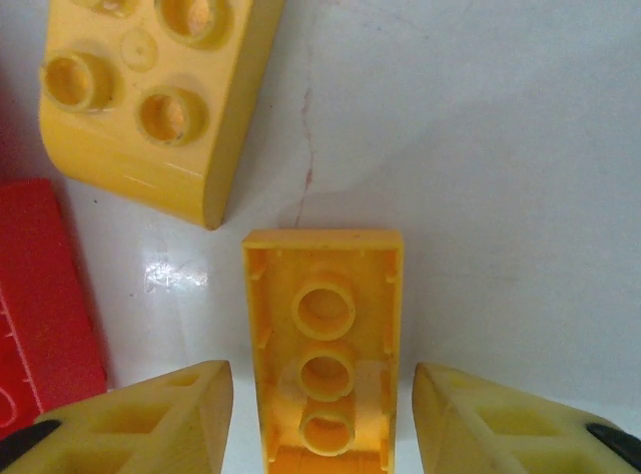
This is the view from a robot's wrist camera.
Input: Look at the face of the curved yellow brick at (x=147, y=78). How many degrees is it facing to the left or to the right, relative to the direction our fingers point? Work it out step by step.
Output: Normal (right, down, forward): (-0.11, 0.28, -0.95)
Fingers: (0.01, -0.44, 0.90)
Result: Left by 6 deg
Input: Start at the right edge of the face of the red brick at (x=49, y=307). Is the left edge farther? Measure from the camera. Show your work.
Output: Normal (right, down, forward): (1.00, -0.03, -0.07)
Result: No
